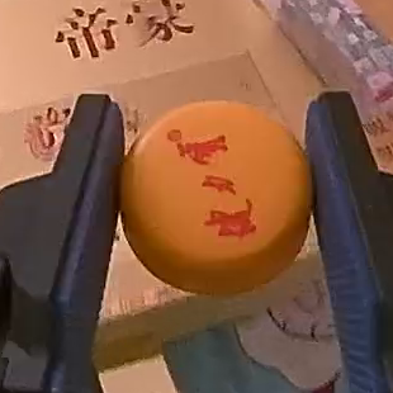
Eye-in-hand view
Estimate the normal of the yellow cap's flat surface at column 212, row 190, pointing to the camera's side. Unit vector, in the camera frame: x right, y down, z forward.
(0.00, -0.42, -0.91)
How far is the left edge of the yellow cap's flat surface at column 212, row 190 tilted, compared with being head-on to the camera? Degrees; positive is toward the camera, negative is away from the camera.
1
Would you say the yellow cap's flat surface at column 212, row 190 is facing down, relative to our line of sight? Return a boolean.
false
